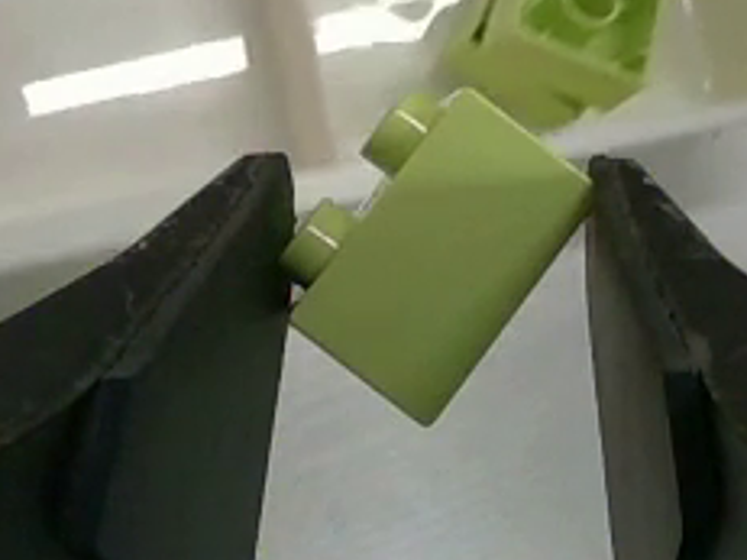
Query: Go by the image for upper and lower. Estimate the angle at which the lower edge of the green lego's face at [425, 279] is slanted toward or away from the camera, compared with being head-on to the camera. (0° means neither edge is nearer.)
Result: 8° away from the camera
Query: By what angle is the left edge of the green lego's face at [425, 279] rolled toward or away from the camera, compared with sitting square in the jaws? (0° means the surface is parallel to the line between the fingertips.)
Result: 5° toward the camera
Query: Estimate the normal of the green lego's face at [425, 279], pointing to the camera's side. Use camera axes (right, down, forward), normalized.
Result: (-0.02, 0.14, -0.99)
